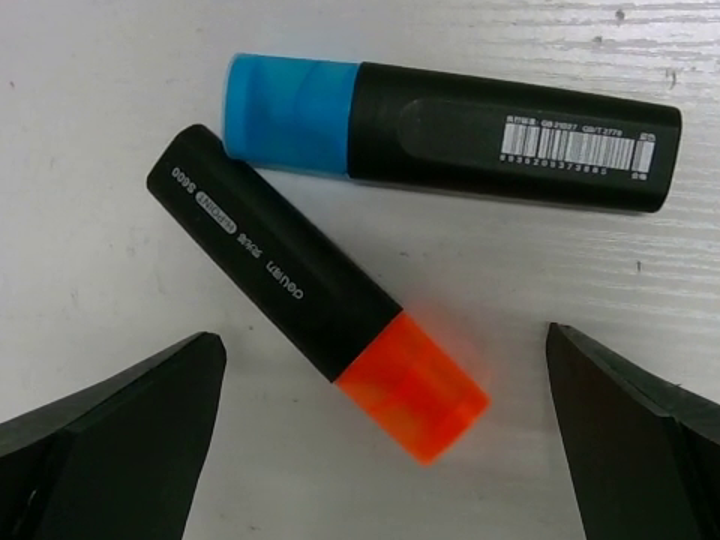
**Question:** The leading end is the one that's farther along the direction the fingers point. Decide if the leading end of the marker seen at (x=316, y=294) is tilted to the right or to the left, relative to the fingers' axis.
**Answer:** to the left

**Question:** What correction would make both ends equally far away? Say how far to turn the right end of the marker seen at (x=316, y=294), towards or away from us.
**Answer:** turn it away from us by 7 degrees

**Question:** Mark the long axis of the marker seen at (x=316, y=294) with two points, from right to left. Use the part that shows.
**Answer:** (x=460, y=435) and (x=165, y=146)

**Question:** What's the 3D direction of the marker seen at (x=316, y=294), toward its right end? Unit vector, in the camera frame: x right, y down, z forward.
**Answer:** (0.71, 0.69, -0.09)

